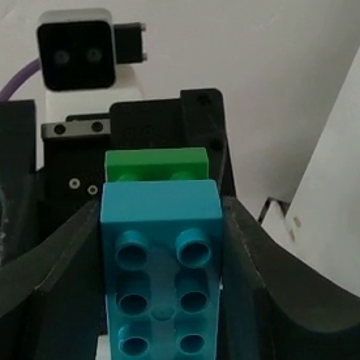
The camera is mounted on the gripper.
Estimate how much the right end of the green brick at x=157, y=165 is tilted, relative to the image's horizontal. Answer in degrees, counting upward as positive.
3
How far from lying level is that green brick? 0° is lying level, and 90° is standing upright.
69 degrees.
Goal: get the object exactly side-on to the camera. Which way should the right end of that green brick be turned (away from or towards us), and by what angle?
Turn it away from us by 2 degrees.
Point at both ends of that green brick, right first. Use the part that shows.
x=208, y=162 and x=105, y=167
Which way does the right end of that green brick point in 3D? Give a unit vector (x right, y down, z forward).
x=1.00, y=-0.05, z=0.01
